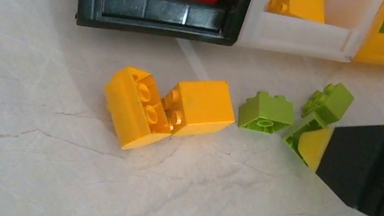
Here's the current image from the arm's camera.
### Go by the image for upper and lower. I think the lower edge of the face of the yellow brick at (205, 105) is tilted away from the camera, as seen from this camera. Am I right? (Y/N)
N

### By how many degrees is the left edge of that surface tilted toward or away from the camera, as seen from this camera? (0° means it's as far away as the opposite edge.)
26° toward the camera.

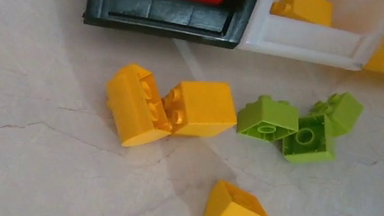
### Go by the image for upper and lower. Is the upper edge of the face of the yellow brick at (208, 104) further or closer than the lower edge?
Further.

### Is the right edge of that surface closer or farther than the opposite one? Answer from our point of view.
Farther.

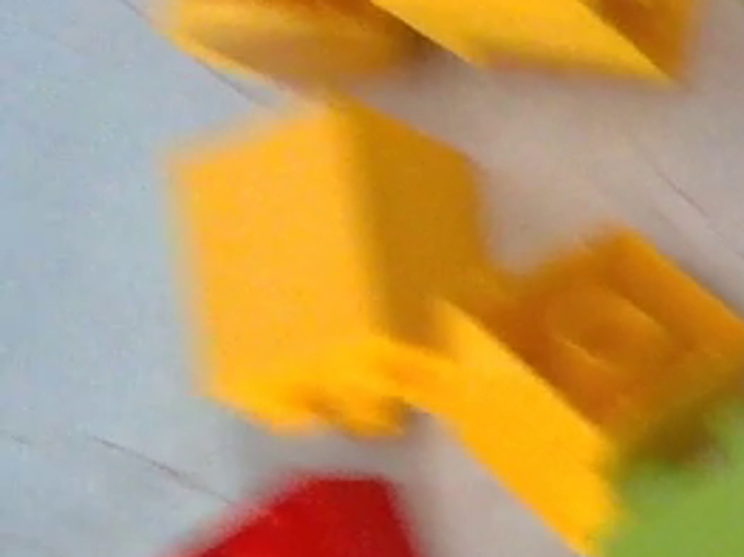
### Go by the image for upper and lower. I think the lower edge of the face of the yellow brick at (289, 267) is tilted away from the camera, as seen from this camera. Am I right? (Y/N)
N

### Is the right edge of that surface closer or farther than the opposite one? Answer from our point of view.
Closer.

